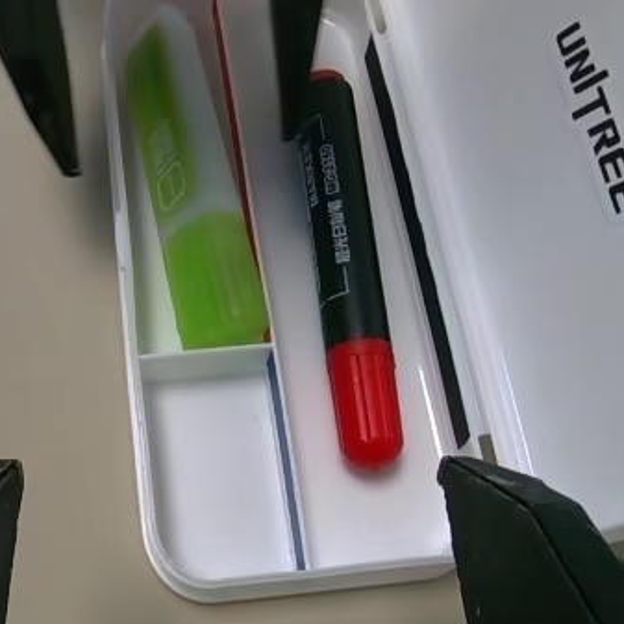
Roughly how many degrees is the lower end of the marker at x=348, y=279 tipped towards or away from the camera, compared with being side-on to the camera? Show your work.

Ends: lower x=376, y=470; upper x=317, y=71
Axis, upper to lower (right, down, forward): (0.13, 0.89, -0.43)
Result: towards by 30 deg

